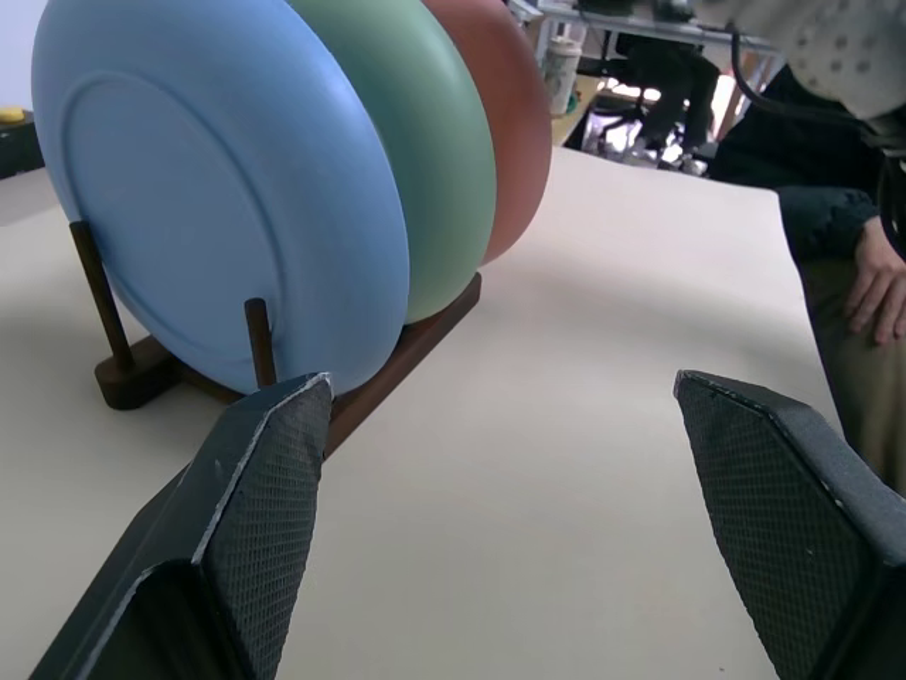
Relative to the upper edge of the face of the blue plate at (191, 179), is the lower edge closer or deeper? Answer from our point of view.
Deeper.
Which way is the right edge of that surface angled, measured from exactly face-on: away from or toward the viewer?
Toward.
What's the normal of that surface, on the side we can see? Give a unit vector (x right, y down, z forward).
[-0.43, 0.53, -0.73]
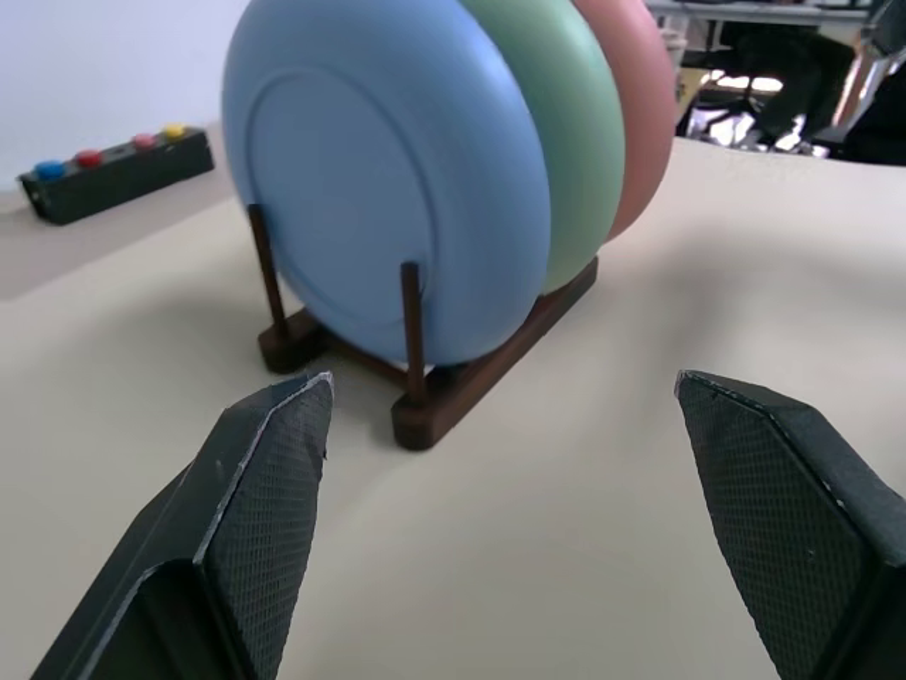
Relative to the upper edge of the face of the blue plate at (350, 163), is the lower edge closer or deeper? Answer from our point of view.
Deeper.
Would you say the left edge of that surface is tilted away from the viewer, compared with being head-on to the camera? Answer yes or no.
Yes.
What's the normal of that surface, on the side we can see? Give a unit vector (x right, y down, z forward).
[-0.54, 0.53, -0.66]
